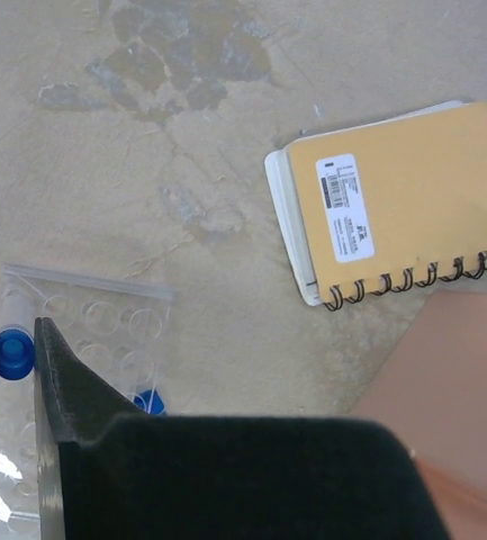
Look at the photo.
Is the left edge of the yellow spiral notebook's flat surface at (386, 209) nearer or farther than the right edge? Nearer
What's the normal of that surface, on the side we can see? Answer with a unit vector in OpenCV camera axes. (0.44, -0.03, -0.90)
